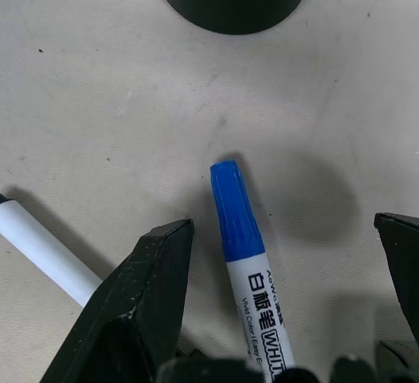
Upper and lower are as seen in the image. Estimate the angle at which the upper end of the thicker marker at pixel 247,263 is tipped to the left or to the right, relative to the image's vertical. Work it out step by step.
Ends: upper 221,161; lower 278,379
Result: 15° left
